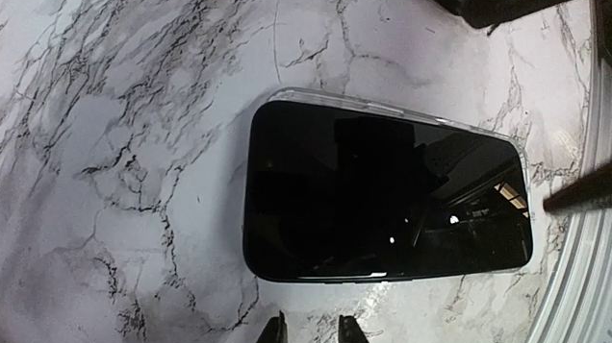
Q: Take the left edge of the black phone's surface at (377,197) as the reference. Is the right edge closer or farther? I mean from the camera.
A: Farther.
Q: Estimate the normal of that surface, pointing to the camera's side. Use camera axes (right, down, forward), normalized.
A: (0.17, -0.16, -0.97)
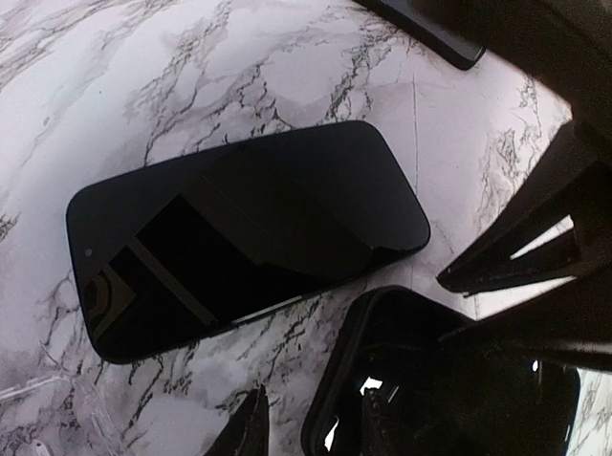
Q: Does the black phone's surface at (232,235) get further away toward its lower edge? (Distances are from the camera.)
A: No.
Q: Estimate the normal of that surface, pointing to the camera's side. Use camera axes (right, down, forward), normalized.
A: (0.23, -0.35, -0.91)
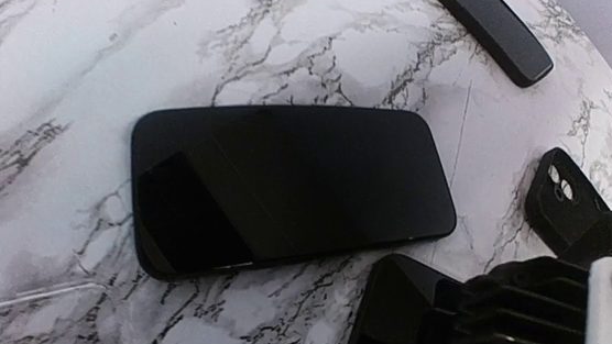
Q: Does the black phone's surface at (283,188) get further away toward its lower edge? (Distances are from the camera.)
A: No.
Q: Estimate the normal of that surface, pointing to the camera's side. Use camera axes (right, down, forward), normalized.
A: (0.29, -0.41, -0.87)
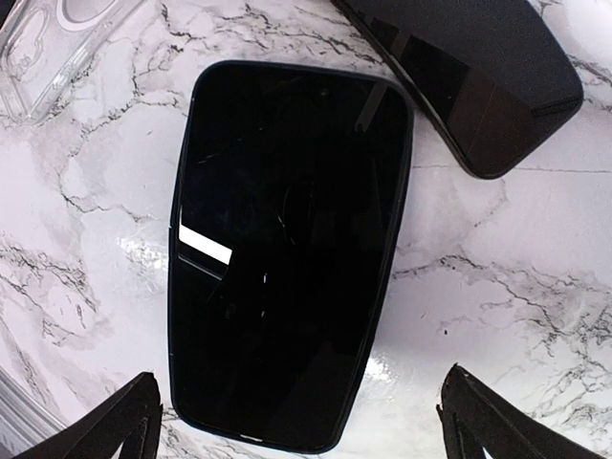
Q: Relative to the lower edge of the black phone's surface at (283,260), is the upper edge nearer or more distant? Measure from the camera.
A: Nearer.
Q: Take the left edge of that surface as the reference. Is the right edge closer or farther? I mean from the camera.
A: Closer.
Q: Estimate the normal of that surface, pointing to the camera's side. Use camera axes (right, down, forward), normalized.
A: (-0.08, 0.17, -0.98)
